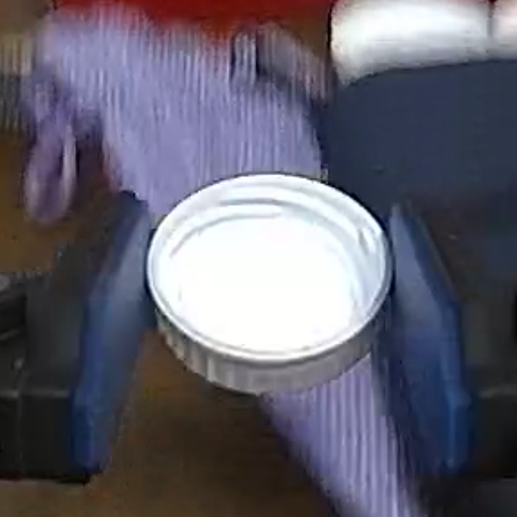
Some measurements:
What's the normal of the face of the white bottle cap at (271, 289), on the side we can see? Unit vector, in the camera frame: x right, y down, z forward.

x=0.04, y=-0.59, z=-0.81

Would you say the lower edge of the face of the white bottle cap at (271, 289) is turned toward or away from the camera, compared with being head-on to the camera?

toward the camera

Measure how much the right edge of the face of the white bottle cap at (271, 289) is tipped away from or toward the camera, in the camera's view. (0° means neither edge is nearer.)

away from the camera by 3 deg

